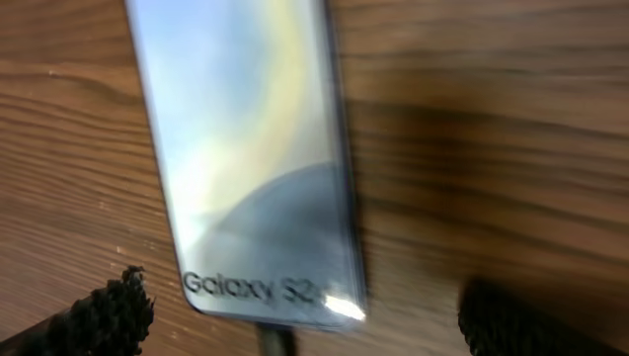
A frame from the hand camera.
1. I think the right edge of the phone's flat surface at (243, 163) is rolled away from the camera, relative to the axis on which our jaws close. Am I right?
no
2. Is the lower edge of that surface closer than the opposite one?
no
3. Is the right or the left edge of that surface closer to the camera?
the right edge
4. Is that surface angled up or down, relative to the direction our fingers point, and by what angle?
up by 13 deg
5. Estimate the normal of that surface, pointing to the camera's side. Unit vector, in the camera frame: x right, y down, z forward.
[-0.32, 0.19, -0.93]
